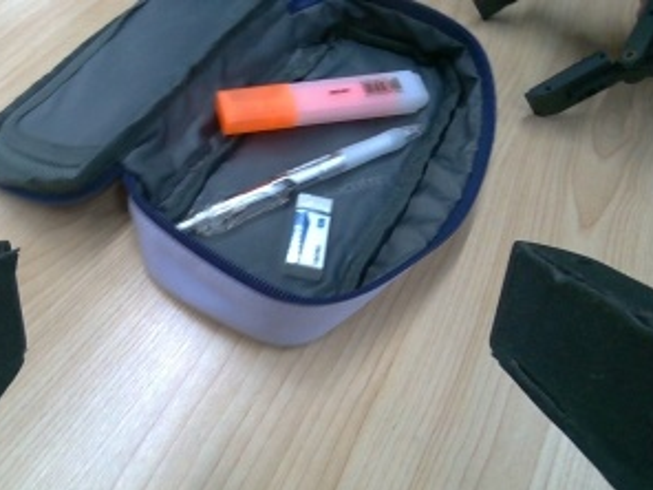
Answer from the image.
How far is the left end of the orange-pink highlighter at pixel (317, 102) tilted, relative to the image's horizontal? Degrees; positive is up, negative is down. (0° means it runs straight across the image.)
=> -7
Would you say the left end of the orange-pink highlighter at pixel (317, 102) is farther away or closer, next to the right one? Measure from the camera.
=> Closer.
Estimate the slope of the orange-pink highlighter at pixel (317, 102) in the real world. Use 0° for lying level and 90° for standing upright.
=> 3°.
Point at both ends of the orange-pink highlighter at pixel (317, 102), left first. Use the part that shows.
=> (217, 114) and (426, 89)
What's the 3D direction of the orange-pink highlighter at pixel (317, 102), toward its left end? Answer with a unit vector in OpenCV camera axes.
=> [-0.92, 0.16, -0.36]
